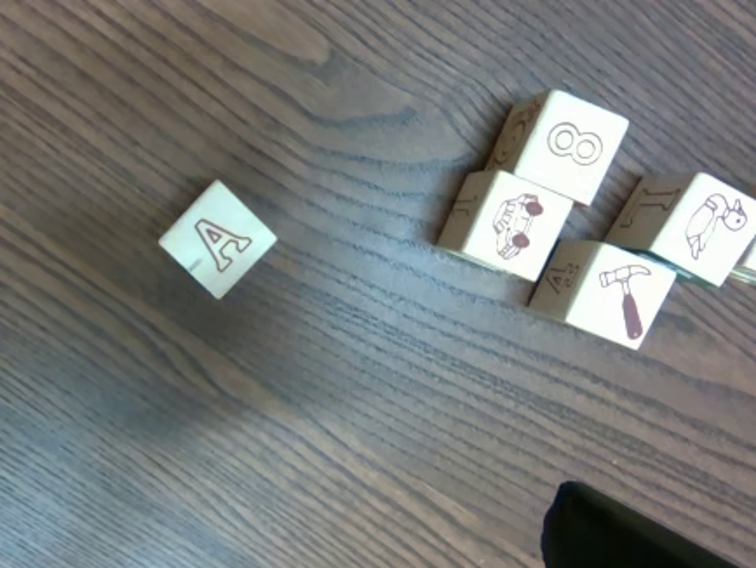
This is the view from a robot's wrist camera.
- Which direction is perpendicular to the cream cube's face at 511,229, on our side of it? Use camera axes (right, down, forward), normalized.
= (0.22, 0.12, -0.97)
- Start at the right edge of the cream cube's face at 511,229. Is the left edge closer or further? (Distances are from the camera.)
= closer
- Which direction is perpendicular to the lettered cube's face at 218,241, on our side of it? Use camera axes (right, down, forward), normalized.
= (0.24, 0.13, -0.96)
